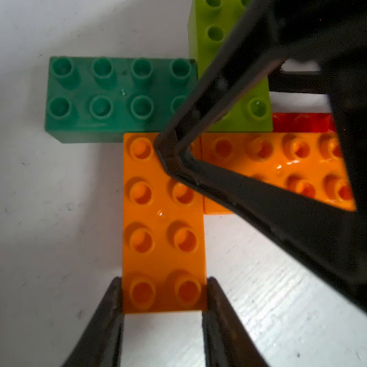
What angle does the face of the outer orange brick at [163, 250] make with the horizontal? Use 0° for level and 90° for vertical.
2°
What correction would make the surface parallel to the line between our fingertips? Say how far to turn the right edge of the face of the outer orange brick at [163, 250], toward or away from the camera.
turn it toward the camera by 2°
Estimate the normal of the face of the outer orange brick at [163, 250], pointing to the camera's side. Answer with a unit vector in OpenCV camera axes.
(0.11, -0.09, -0.99)
